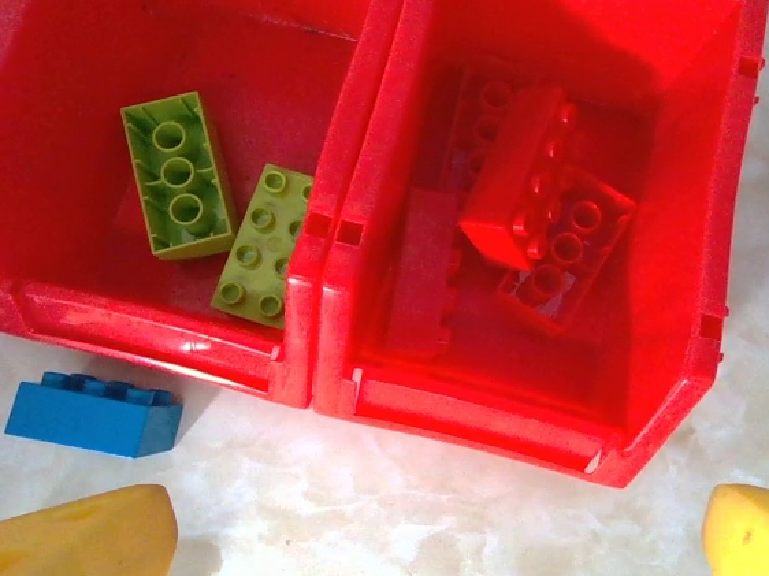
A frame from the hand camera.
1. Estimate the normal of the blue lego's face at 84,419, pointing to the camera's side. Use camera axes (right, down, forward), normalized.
(-0.04, -0.17, -0.99)
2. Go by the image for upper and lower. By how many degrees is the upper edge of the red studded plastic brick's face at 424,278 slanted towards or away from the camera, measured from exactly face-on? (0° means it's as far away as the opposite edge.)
Away from the camera by 11°
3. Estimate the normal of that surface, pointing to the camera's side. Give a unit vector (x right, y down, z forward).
(0.01, -0.17, -0.99)
